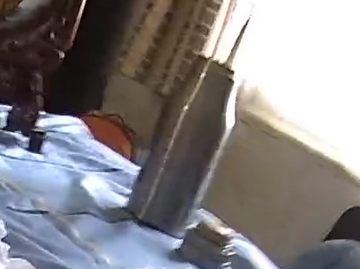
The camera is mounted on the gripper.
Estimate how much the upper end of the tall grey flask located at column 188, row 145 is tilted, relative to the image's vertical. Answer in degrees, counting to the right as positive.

24

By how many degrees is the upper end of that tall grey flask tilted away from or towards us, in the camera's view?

2 degrees away from us.

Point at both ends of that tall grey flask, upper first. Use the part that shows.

column 223, row 63 and column 151, row 227

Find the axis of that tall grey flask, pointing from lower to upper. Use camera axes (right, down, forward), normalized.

x=0.42, y=-0.91, z=0.04

